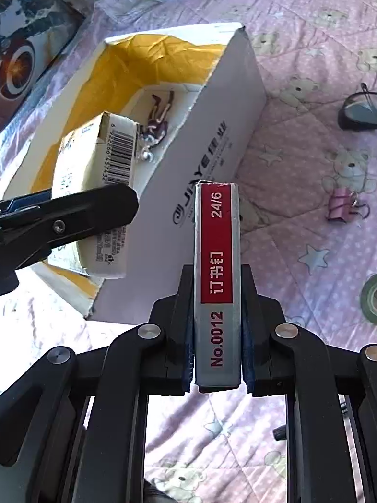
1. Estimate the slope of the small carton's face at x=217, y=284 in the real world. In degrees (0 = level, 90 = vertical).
23 degrees
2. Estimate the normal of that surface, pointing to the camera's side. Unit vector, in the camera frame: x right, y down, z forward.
[-0.04, -0.19, -0.98]
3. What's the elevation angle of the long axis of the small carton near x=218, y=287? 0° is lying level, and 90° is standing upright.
4 degrees
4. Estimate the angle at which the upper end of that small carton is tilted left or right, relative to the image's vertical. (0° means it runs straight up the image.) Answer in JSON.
{"direction": "right", "degrees": 1}
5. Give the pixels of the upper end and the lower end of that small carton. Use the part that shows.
x=219, y=182 and x=216, y=391
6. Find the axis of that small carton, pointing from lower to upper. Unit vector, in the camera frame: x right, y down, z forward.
[0.04, -0.98, 0.19]
